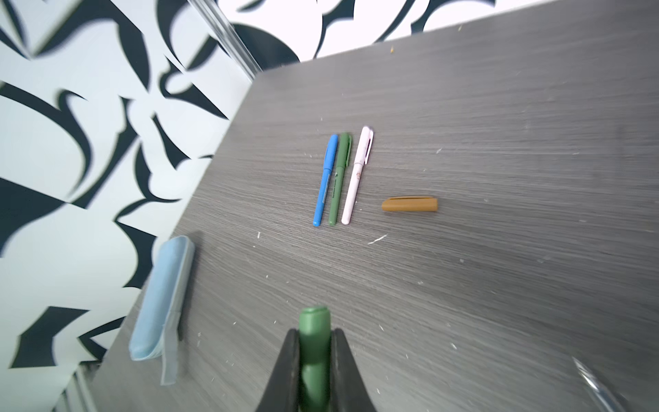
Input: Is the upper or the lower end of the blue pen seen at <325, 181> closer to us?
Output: The lower end
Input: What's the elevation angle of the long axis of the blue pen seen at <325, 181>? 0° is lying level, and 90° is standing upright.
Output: 2°
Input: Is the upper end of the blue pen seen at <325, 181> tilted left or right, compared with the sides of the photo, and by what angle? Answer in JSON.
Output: {"direction": "right", "degrees": 11}
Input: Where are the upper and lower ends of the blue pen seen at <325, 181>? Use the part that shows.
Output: <334, 134> and <316, 226>
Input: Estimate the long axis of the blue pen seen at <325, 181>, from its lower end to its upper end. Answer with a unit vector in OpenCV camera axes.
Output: x=0.18, y=-0.91, z=0.37
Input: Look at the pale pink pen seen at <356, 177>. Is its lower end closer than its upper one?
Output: Yep
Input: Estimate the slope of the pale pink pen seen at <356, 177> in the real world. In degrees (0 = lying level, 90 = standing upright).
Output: 1°
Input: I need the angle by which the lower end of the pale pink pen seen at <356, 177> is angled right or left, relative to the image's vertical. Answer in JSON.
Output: {"direction": "left", "degrees": 15}
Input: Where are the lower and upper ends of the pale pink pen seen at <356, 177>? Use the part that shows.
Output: <344, 224> and <369, 126>
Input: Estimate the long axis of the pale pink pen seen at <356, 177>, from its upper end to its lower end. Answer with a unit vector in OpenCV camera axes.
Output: x=-0.28, y=0.90, z=-0.33
